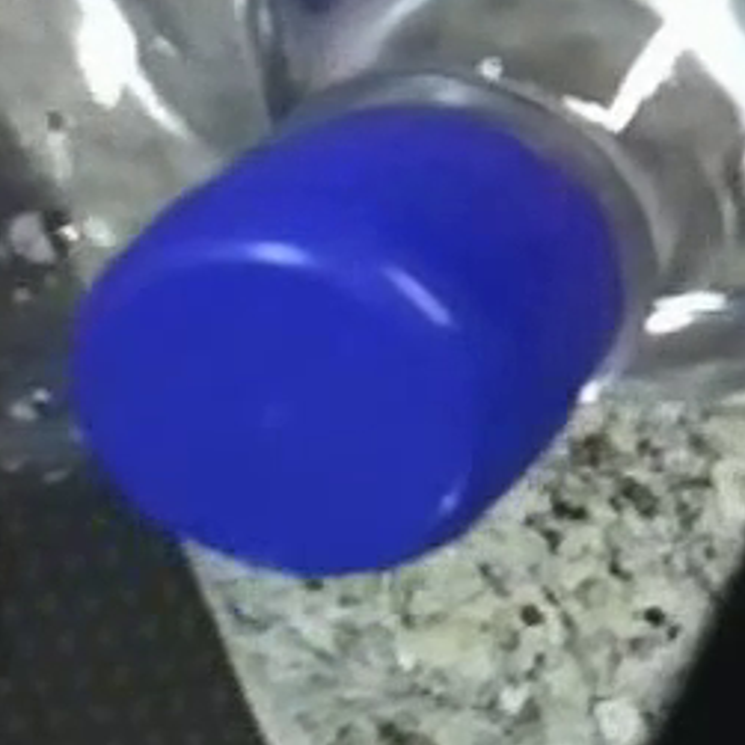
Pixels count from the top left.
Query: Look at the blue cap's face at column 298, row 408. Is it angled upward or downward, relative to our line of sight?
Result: downward
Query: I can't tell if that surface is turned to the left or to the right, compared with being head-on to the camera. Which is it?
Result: to the left
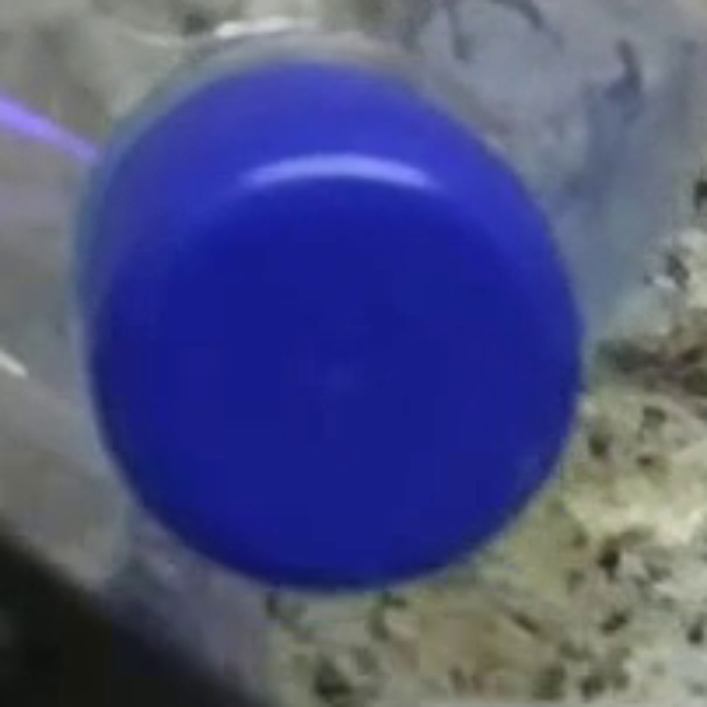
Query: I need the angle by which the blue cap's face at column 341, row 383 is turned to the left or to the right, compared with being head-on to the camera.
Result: 6° to the right
